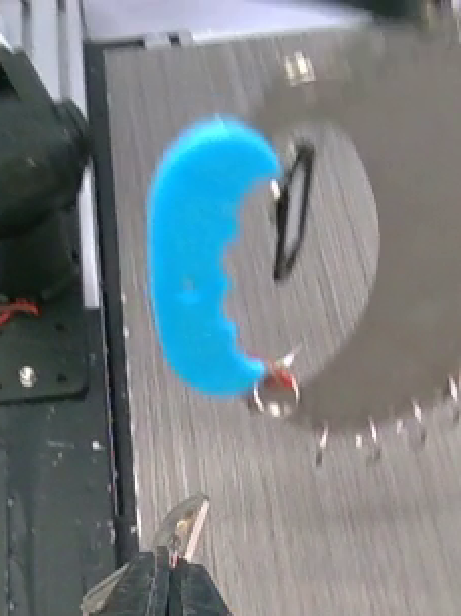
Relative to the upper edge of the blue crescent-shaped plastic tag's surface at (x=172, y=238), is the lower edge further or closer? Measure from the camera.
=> Further.
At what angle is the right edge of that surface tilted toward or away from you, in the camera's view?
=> Away by 3 deg.
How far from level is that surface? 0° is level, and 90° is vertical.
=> 85 deg.
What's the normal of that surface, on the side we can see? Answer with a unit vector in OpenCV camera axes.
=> x=0.08, y=0.71, z=-0.70
